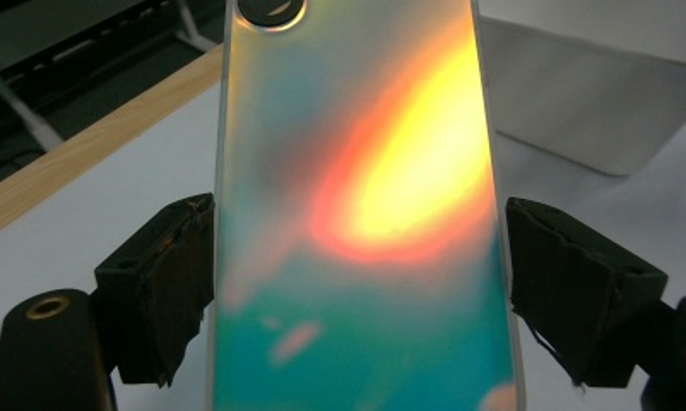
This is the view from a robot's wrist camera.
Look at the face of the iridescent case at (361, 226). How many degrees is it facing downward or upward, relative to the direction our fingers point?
26° upward

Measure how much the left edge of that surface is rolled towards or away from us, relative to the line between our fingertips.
2° away from us

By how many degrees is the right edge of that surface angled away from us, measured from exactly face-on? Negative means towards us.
4

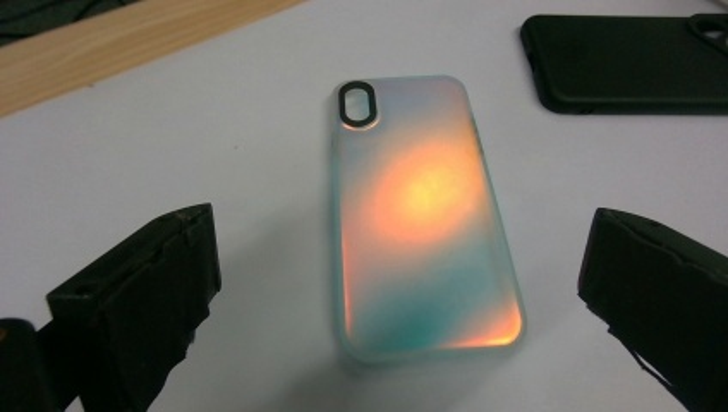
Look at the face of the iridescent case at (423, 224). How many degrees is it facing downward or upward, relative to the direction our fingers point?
45° upward

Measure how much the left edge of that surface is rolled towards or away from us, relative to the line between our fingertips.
1° towards us

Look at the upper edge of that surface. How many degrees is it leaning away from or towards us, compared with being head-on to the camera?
25° away from us

